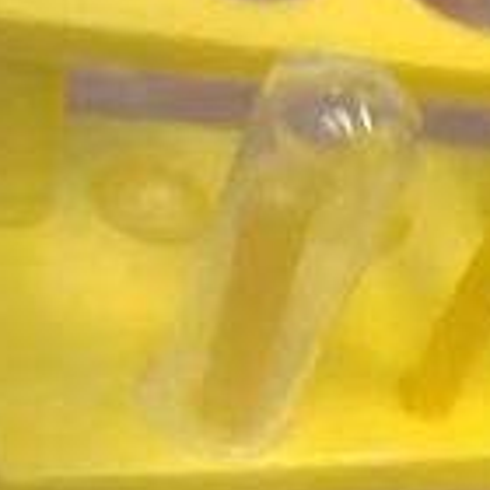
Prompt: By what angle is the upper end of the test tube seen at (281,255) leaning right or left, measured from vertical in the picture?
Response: 23 degrees right.

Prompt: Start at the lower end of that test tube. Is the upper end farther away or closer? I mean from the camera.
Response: Closer.

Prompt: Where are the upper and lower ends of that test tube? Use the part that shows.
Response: (364,62) and (199,449)

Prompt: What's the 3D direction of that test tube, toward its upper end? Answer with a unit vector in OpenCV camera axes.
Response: [0.22, -0.57, -0.79]

